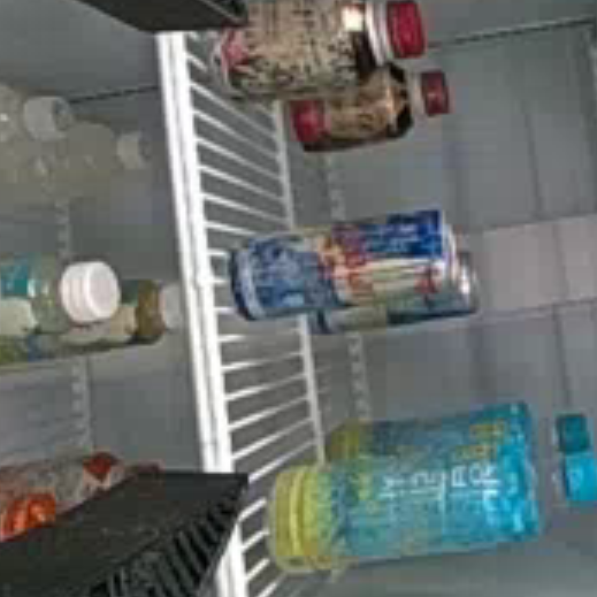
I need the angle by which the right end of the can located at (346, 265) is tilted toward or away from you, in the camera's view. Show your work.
Ends: right (456, 248); left (230, 284)
Axis, left to right (right, down, forward): (0.96, -0.15, -0.25)
Result: toward by 11 degrees
